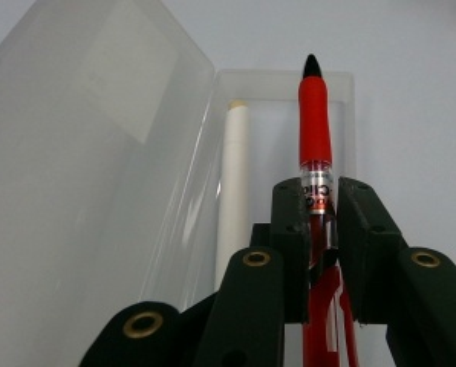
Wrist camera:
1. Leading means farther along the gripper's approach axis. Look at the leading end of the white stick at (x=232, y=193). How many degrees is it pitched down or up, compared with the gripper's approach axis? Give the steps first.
Ends: upper (x=238, y=100); lower (x=227, y=288)
Axis, lower to upper (right, down, forward): (0.06, -0.87, 0.49)
Fingers: (0.18, -0.30, 0.94)
Result: 43° up
